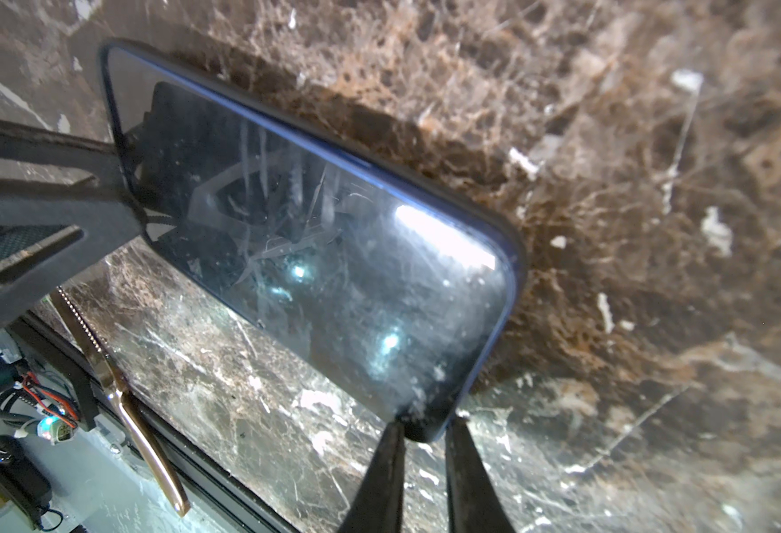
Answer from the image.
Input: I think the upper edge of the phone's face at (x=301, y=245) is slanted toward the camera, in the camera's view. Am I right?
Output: Yes
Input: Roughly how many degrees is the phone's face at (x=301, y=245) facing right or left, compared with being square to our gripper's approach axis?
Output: 24 deg left
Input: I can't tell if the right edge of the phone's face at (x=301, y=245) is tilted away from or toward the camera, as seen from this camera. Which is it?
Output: Toward
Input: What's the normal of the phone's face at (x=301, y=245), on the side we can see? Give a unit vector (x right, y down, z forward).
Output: [-0.50, 0.36, -0.79]
